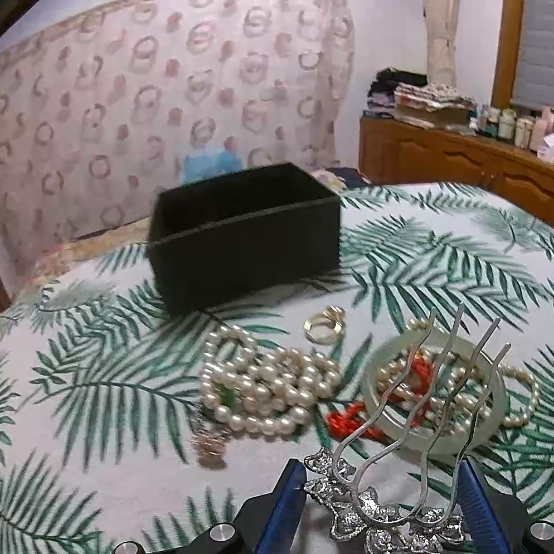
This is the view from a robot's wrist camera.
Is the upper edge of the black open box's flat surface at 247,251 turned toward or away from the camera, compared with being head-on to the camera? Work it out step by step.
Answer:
Normal (right, down, forward): (0.27, 0.50, -0.82)
Result: Toward the camera
